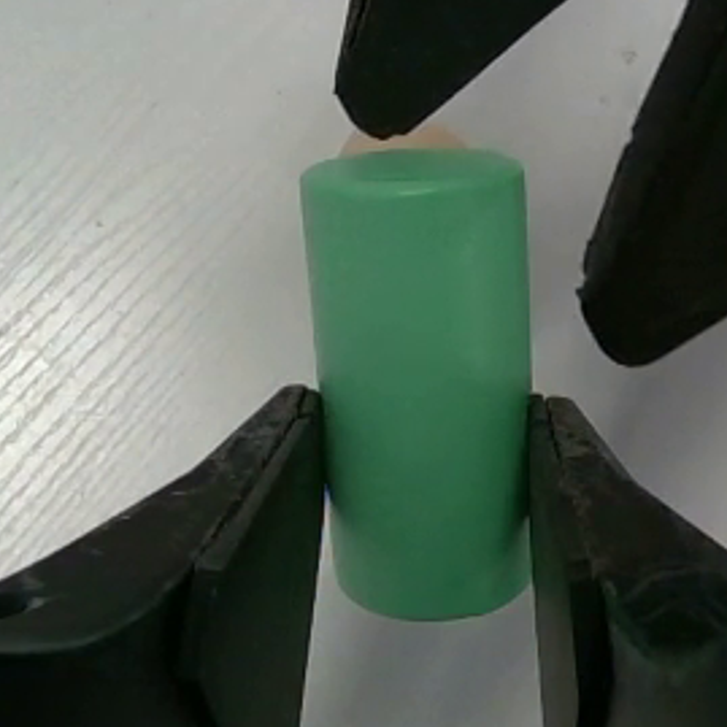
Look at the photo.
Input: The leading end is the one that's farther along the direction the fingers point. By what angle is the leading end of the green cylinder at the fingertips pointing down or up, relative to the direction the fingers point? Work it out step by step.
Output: Ends: upper <406, 150>; lower <434, 619>
Axis, lower to upper (right, down, forward): (-0.07, -0.94, -0.33)
Fingers: (0.07, -0.81, 0.58)
Result: 55 deg up.
